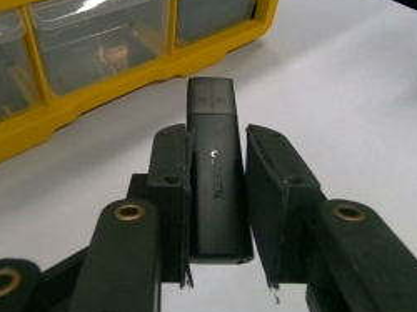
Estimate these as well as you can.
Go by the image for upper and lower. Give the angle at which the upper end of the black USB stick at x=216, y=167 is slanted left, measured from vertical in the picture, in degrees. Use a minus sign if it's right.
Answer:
3
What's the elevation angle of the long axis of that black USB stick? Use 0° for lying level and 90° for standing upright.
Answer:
6 deg
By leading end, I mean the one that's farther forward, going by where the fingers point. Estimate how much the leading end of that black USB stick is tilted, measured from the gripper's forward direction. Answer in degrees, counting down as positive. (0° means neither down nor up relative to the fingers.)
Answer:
-34
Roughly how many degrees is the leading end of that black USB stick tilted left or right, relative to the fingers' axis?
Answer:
1 deg right
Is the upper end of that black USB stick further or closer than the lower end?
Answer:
Further
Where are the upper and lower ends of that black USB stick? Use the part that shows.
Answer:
x=211, y=76 and x=221, y=263
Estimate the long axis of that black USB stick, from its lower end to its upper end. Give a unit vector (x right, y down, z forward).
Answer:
[-0.03, -0.82, 0.57]
